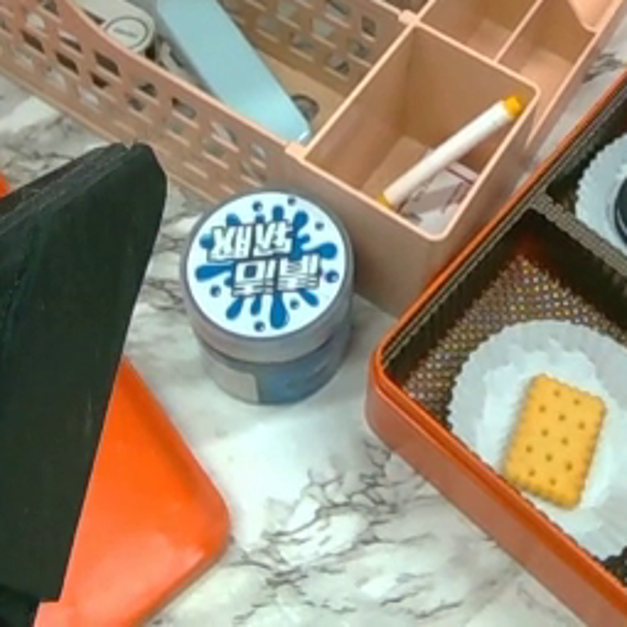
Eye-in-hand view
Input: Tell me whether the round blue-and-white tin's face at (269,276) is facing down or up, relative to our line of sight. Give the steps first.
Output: Normal (right, down, forward): x=-0.09, y=-0.36, z=-0.93
Result: up
